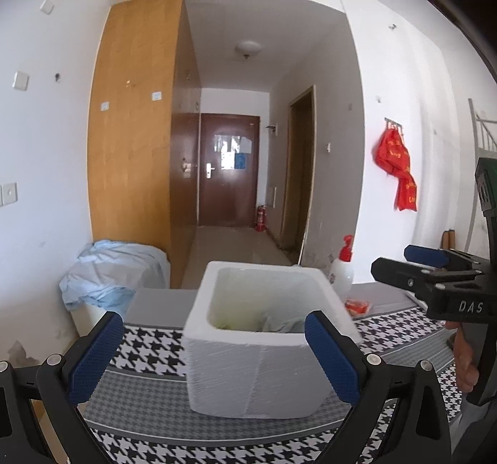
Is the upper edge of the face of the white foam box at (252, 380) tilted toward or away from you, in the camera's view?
toward
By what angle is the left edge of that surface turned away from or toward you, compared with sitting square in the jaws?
8 deg away
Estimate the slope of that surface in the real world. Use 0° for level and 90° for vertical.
89 deg
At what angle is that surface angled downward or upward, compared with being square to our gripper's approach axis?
5 deg down
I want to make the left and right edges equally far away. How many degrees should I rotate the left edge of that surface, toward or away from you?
turn it 1 deg away from me
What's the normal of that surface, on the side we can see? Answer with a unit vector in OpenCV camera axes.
x=0.03, y=0.28, z=-0.96
